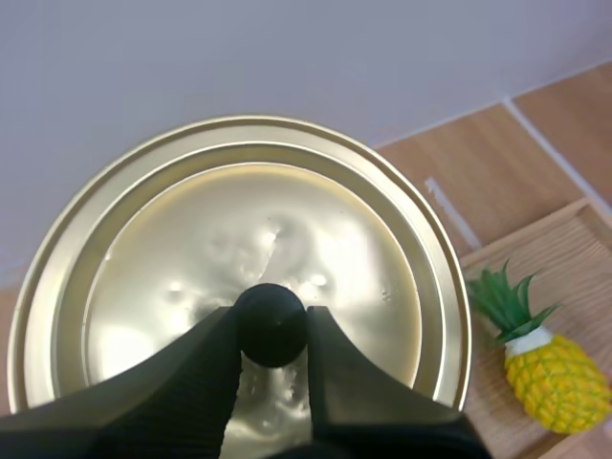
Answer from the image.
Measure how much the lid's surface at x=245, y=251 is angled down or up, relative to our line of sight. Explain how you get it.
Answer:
Normal (right, down, forward): [0.11, -0.18, -0.98]
Result: 7 degrees up
